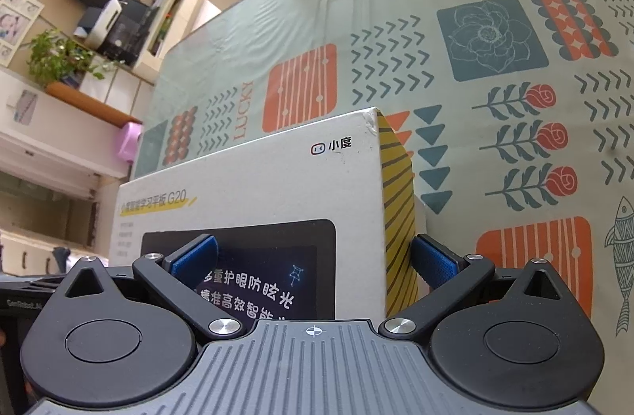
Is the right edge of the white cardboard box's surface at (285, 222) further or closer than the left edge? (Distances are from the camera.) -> Closer
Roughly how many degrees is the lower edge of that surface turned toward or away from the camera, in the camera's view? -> Toward by 10°
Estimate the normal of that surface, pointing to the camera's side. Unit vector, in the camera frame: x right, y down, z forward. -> [-0.49, -0.18, -0.85]
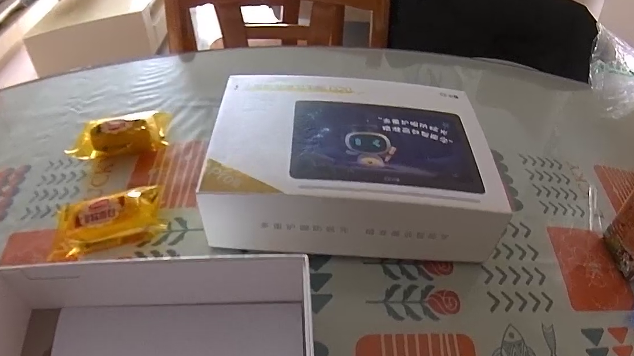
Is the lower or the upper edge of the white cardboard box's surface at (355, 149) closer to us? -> Lower
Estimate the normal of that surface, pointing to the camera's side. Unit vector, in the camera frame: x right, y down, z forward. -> [0.04, -0.72, -0.69]
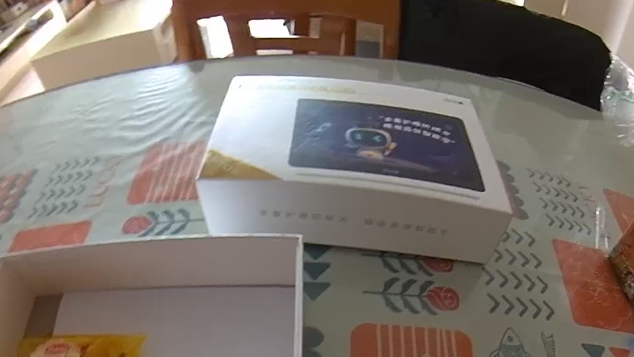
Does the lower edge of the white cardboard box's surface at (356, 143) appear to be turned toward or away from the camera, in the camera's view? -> Toward
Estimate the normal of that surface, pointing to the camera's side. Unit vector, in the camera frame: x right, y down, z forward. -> [0.02, -0.75, -0.66]
